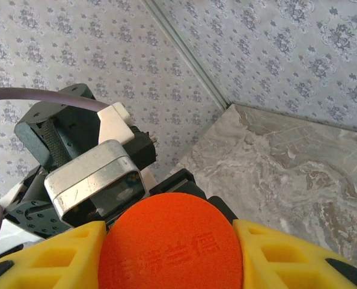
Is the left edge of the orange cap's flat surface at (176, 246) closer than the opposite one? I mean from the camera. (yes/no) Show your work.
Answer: Normal (right, down, forward): [-0.14, -0.62, -0.77]
Result: No.
